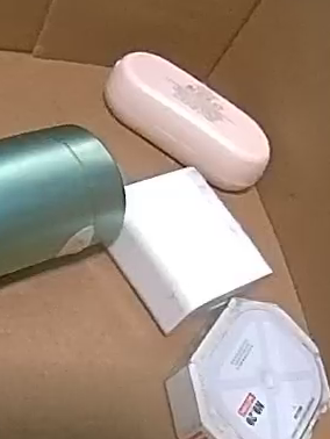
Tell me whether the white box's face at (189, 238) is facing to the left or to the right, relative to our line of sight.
Right
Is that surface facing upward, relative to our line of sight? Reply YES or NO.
YES
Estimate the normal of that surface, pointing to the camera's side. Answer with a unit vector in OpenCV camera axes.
(0.43, -0.52, -0.74)
